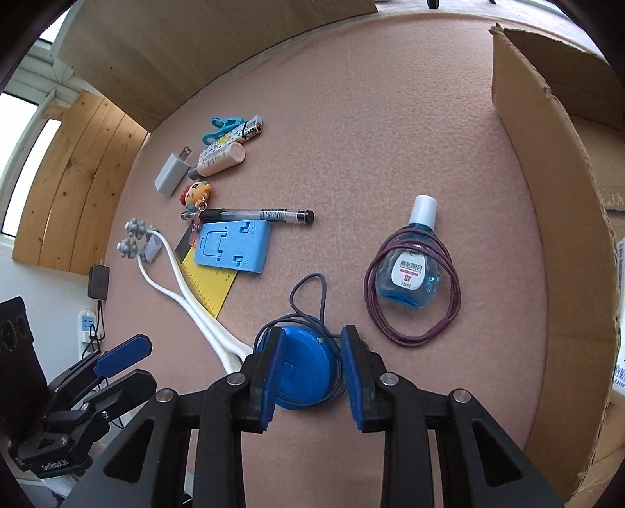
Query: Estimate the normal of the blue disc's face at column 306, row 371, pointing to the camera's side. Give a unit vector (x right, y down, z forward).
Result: [-0.44, -0.19, -0.88]
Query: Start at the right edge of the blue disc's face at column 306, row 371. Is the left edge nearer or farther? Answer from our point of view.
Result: Farther
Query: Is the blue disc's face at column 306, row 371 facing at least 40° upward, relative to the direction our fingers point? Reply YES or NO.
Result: NO
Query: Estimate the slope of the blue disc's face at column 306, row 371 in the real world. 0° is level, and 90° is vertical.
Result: 3°
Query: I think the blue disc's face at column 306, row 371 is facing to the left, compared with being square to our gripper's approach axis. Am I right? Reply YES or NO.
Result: YES
